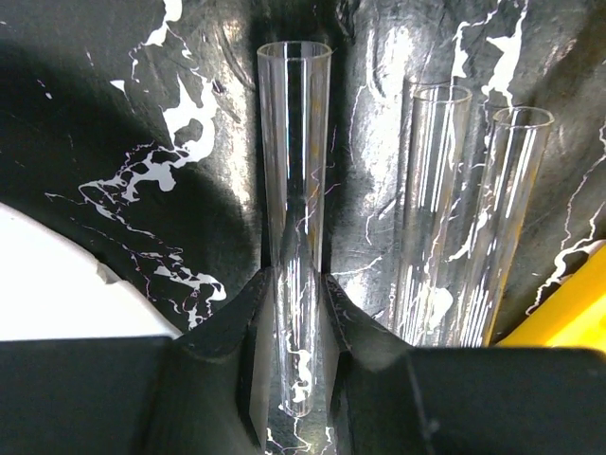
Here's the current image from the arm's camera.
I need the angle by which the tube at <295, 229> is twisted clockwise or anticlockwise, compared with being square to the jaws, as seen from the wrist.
anticlockwise by 1°
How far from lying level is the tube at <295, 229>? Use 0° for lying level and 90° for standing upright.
1°
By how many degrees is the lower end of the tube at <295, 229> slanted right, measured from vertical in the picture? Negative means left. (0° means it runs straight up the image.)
1
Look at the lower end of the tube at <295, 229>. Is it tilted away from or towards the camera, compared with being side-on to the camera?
away from the camera
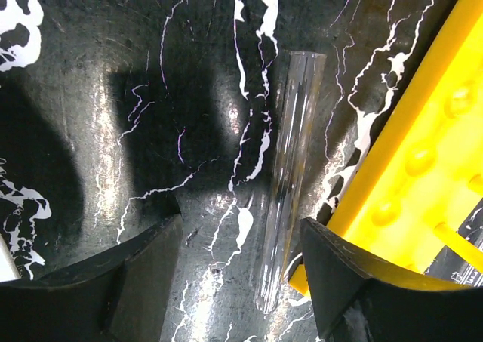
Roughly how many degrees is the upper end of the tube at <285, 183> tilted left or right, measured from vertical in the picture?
right by 8°
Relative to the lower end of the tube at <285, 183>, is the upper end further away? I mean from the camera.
no
